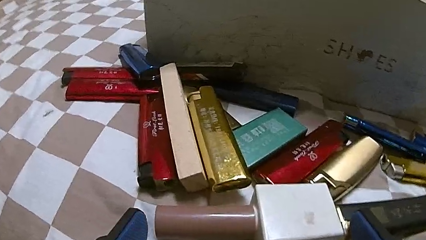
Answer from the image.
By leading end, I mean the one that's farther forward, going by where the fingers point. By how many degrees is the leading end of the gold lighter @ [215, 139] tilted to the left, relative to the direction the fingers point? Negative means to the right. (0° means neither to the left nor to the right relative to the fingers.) 23
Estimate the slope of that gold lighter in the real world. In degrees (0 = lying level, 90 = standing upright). 2 degrees
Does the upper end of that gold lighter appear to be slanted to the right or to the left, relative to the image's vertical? to the left
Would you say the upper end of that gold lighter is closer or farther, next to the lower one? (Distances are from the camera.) farther
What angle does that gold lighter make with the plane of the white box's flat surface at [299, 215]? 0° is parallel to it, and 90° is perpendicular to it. 1 degree
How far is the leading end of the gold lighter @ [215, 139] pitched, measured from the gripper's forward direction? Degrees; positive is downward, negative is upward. -35
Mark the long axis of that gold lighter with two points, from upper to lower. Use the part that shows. [198, 88] and [233, 191]
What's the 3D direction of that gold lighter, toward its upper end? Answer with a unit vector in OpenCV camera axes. x=-0.24, y=-0.67, z=0.70
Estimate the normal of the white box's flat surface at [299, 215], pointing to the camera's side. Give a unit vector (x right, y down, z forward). x=0.03, y=-0.74, z=-0.67
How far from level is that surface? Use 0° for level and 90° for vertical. 3 degrees
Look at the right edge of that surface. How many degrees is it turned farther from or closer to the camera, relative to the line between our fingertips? 7 degrees farther from the camera
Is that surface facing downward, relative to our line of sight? no
